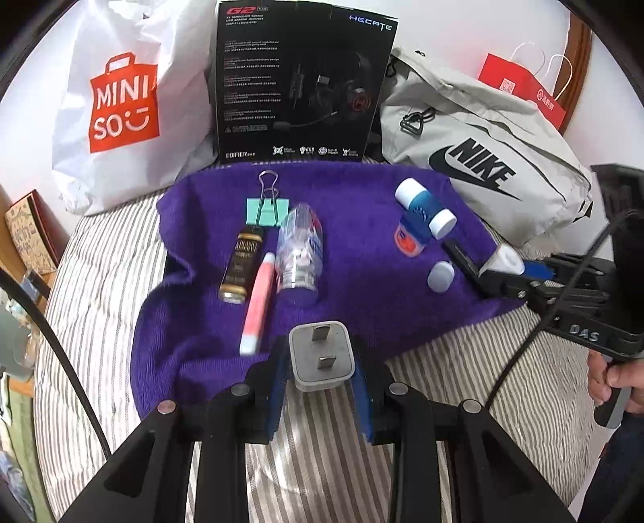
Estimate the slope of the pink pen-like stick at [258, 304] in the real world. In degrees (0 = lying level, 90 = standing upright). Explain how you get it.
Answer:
Ends: upper [272, 253]; lower [247, 356]
Axis, lower to upper (right, down, forward): (0.08, -0.77, 0.64)
Up: (0.12, -0.60, -0.79)
Result: 2 deg
